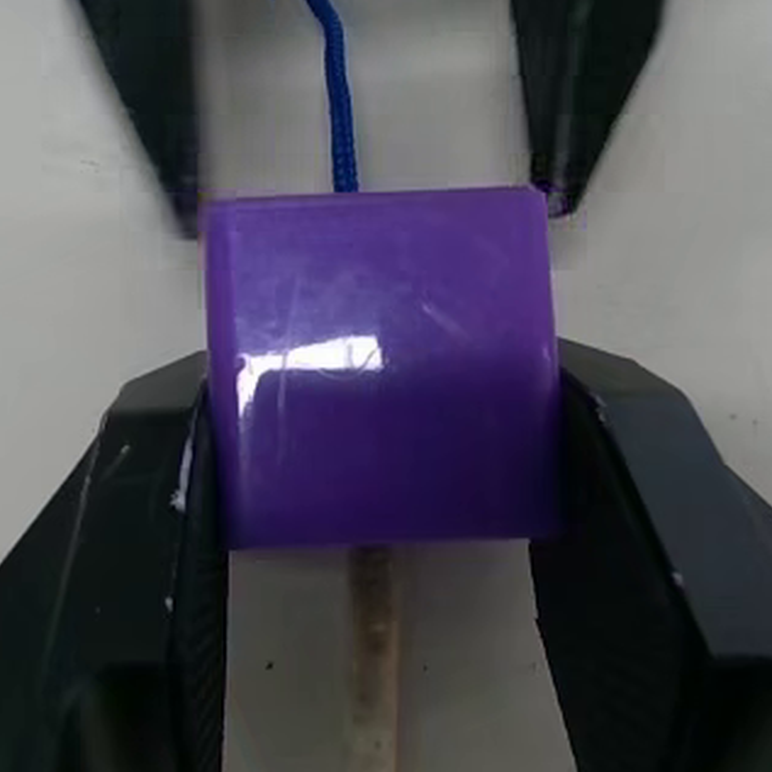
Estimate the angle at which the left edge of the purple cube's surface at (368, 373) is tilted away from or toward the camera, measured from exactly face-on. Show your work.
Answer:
Normal (right, down, forward): [0.05, -0.11, -0.99]
Result: Toward by 2 degrees.
